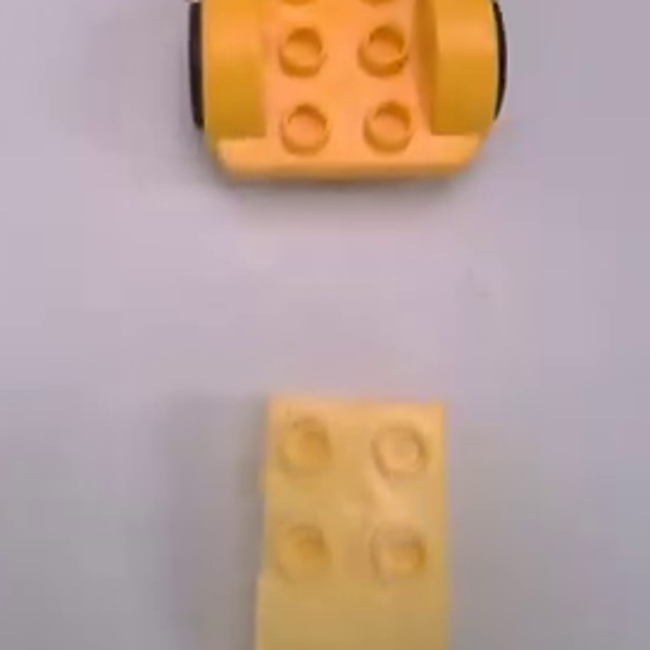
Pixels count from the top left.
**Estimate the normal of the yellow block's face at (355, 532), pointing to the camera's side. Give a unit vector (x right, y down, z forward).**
[0.04, -0.09, -1.00]

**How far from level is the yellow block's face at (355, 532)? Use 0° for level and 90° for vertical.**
2°

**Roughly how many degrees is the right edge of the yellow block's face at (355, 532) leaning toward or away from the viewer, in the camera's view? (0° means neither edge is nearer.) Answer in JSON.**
{"direction": "away", "degrees": 4}

